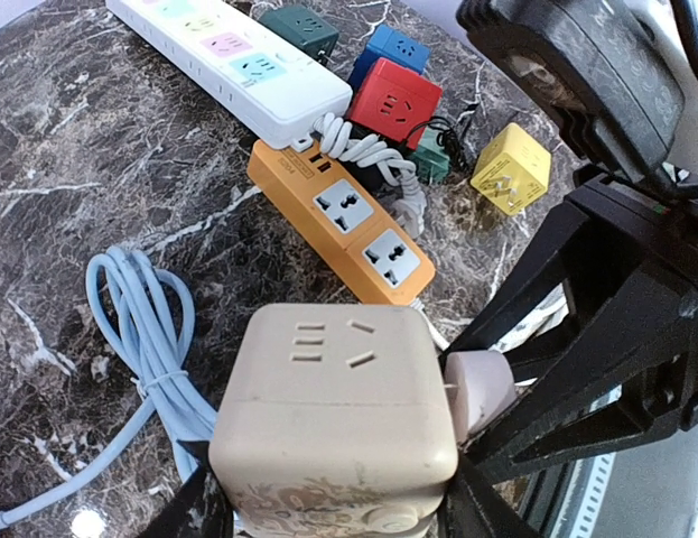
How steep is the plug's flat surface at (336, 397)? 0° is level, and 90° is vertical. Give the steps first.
Normal (right, down, forward): x=0.01, y=-0.87, z=-0.50
Up: x=0.36, y=-0.36, z=-0.86
Result: 41 degrees

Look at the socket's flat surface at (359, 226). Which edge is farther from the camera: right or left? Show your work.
Normal (right, down, forward): x=0.34, y=-0.35, z=-0.87
Result: right

